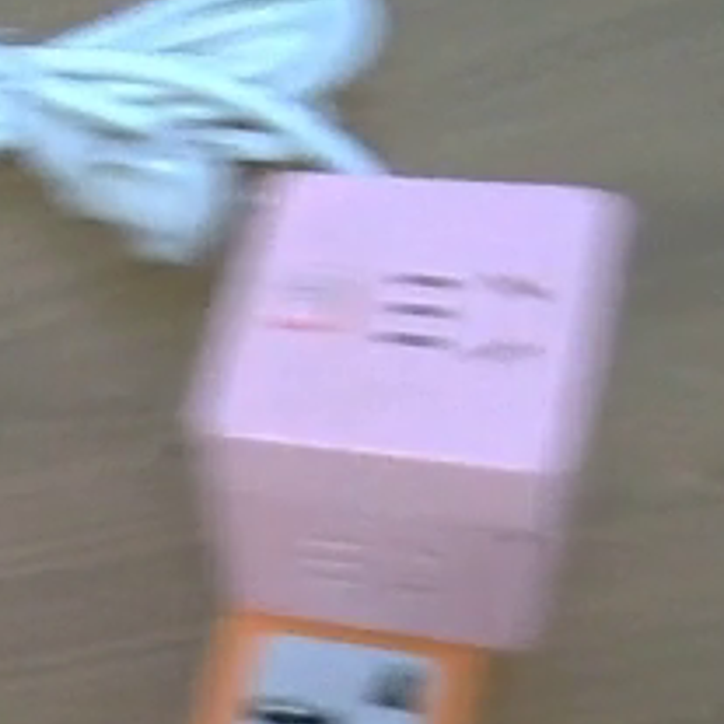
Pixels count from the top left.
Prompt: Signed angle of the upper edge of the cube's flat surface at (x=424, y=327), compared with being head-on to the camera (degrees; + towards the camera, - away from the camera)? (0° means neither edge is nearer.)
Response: -40

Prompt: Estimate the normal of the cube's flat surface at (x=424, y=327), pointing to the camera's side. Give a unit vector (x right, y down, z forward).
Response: x=-0.03, y=-0.63, z=-0.78

